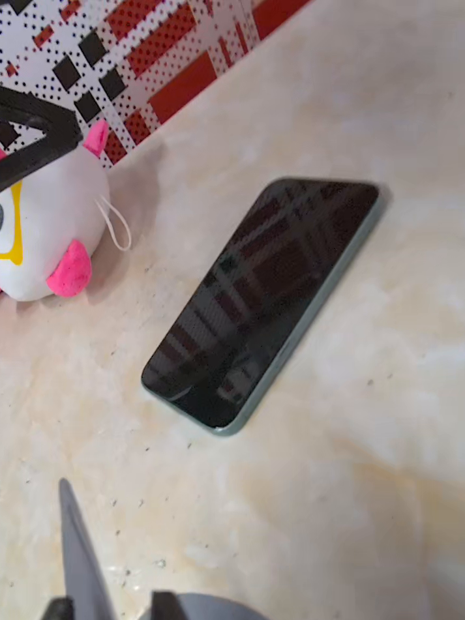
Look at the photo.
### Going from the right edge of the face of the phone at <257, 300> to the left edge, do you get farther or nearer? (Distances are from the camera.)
farther

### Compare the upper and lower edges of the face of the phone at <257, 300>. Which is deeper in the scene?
the upper edge

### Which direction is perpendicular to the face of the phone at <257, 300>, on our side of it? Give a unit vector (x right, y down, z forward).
[-0.37, -0.55, -0.74]

